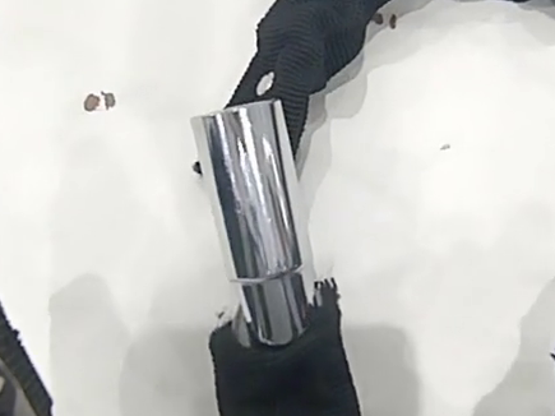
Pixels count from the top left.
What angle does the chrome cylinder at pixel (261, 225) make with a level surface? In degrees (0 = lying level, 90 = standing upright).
20°
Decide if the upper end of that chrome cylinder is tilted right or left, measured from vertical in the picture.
Left
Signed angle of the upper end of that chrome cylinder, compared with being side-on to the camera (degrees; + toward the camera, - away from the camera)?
3
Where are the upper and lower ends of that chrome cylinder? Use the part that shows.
(238, 105) and (284, 344)
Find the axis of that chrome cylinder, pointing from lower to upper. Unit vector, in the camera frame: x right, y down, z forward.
x=-0.19, y=-0.98, z=-0.03
